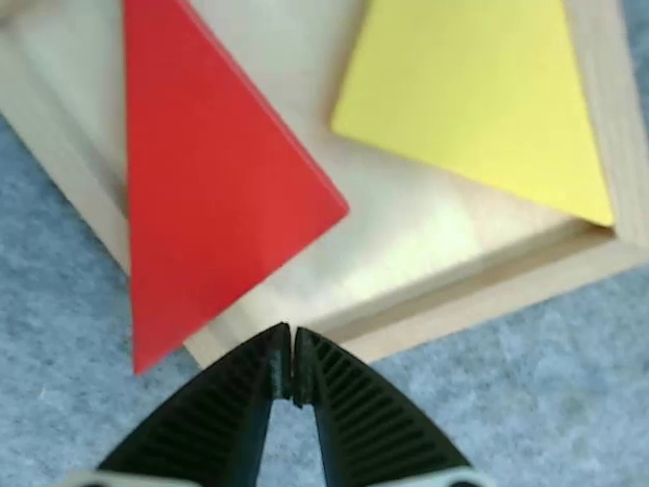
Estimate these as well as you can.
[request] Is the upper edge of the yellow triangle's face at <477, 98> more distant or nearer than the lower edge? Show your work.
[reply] Normal (right, down, forward): x=-0.07, y=0.45, z=-0.89
Result: Nearer
